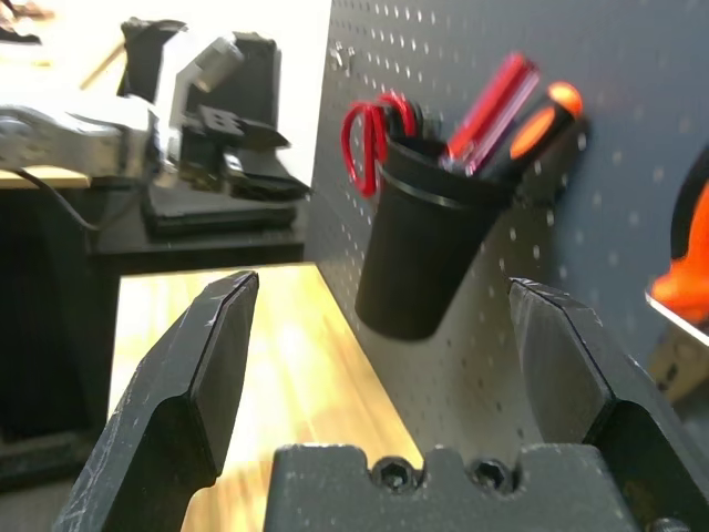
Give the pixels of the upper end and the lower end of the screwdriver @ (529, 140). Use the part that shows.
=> (576, 89) and (487, 186)
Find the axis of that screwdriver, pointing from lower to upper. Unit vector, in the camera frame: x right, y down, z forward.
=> (0.60, -0.71, -0.38)
